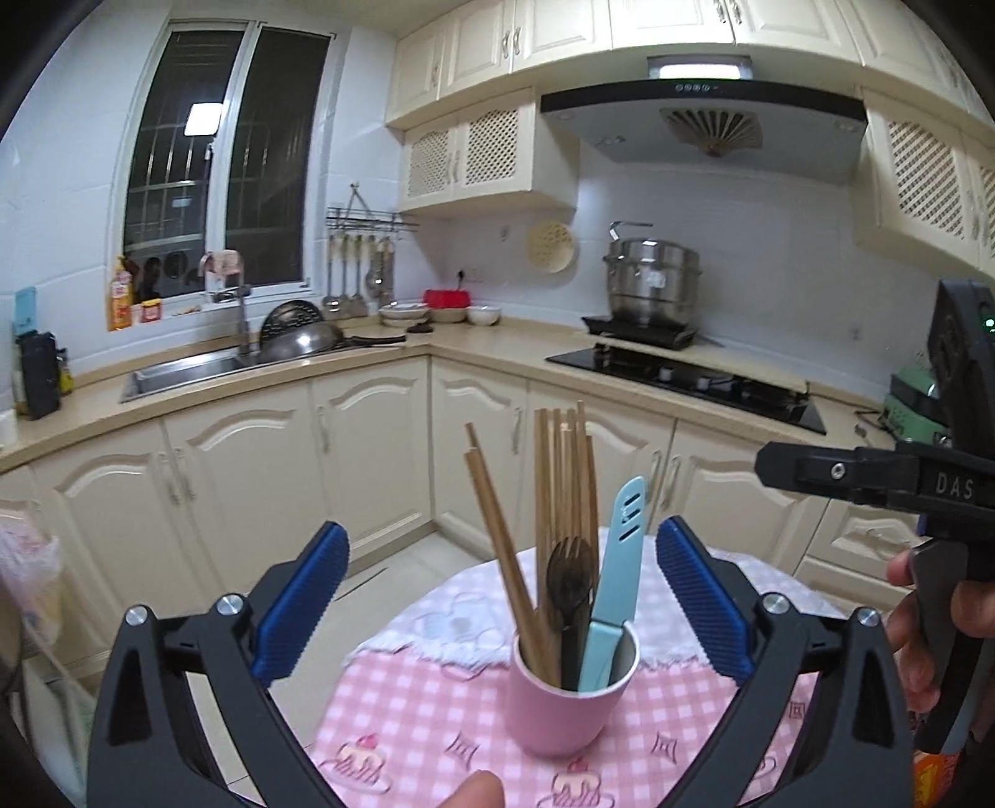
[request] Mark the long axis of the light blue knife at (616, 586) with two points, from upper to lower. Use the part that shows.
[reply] (635, 475) and (589, 695)
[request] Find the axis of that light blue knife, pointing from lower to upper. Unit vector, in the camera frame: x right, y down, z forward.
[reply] (0.17, -0.96, 0.21)
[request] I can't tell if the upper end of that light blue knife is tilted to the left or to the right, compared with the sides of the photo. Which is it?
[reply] to the right
